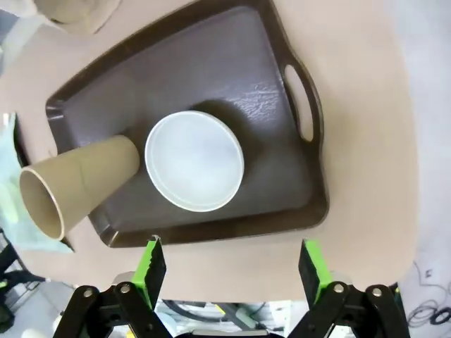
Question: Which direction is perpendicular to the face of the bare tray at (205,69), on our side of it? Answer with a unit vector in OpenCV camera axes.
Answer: x=-0.29, y=0.36, z=-0.89

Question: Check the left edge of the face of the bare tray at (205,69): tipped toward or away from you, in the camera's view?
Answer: away from me

